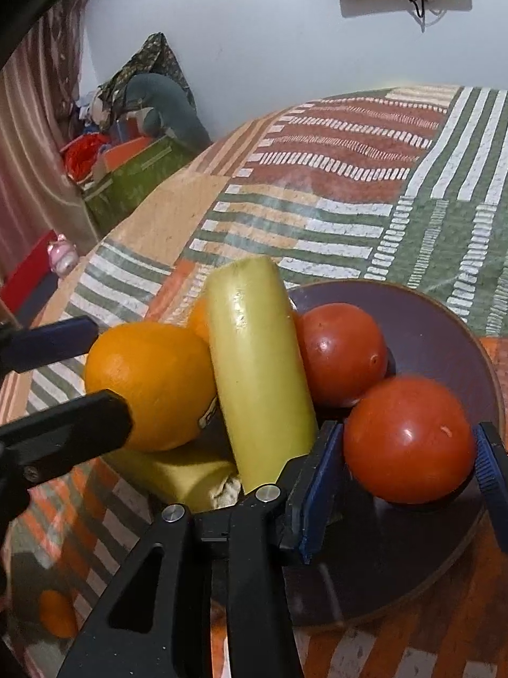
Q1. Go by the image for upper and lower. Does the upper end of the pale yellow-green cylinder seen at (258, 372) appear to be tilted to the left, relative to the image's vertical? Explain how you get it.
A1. Ends: upper (246, 257); lower (283, 486)
Result: yes

